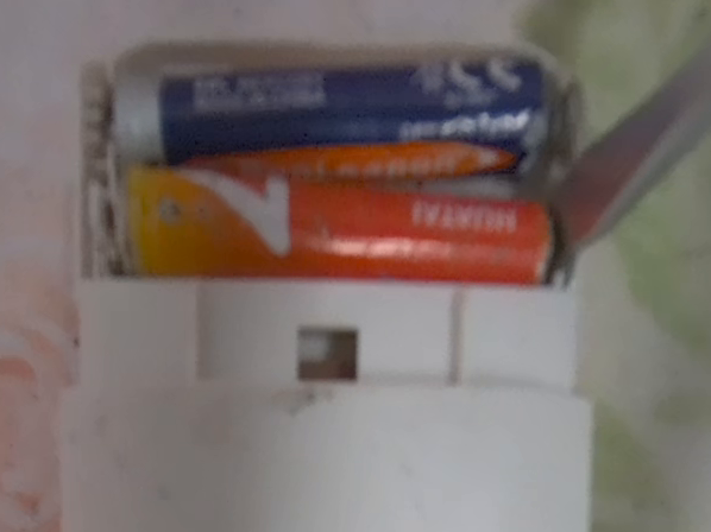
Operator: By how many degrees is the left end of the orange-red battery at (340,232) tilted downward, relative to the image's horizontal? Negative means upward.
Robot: -3
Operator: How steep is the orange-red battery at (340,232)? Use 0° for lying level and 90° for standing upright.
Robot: 21 degrees
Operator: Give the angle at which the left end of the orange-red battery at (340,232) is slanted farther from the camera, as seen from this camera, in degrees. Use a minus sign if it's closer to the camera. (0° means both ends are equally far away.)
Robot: -1
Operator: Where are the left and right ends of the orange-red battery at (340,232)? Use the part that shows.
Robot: (124,220) and (556,244)
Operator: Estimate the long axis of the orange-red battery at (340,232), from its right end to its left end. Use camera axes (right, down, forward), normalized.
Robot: [-1.00, -0.05, -0.04]
